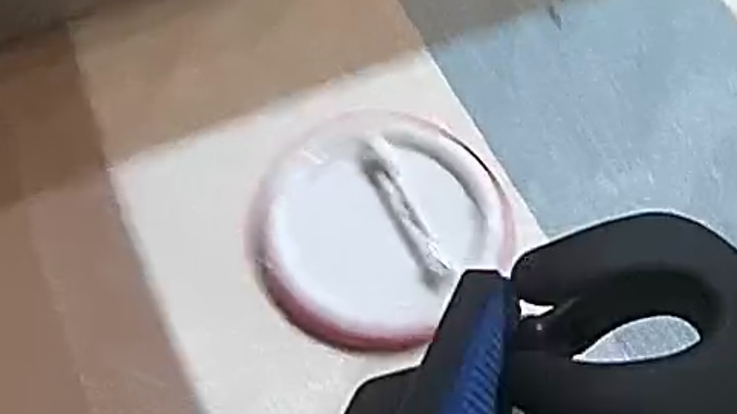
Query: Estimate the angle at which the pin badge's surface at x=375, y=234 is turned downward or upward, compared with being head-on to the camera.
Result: 28° upward
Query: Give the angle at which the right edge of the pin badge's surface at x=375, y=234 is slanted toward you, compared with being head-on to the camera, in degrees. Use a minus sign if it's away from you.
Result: -5
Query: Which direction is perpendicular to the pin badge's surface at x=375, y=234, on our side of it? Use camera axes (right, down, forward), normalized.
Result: [0.07, -0.49, -0.87]
